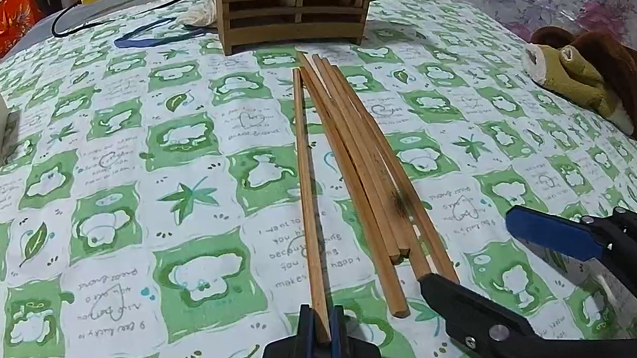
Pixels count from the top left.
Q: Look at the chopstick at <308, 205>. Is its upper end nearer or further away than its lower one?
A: Further away
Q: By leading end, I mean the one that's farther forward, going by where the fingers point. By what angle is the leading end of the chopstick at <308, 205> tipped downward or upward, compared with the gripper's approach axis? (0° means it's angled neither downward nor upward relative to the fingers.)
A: 42 degrees up
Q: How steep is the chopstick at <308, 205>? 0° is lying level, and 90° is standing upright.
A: 0 degrees
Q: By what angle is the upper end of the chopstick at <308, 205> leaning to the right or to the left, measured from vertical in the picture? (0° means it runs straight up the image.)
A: 6 degrees left
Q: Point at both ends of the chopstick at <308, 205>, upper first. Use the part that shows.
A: <295, 68> and <322, 343>
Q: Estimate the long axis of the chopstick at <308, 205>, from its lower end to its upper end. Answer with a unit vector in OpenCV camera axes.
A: [-0.10, -0.73, 0.68]
